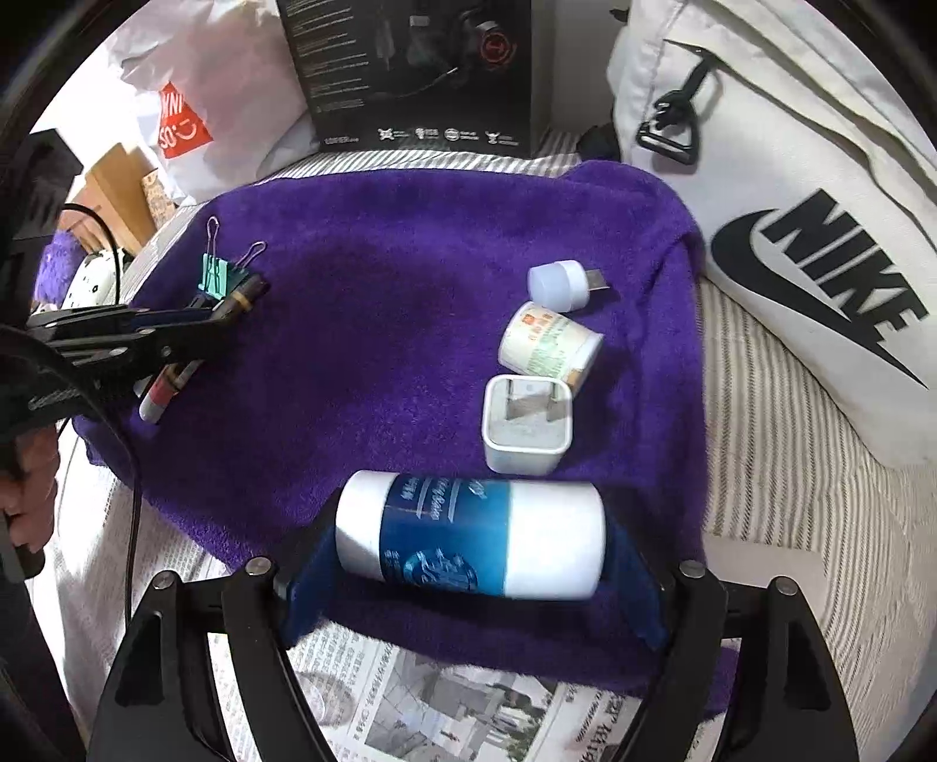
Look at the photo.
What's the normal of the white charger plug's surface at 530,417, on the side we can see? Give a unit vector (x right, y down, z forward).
[-0.12, -0.45, -0.88]
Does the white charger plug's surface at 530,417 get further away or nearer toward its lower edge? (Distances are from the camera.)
nearer
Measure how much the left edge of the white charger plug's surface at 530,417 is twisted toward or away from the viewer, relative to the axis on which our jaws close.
6° away
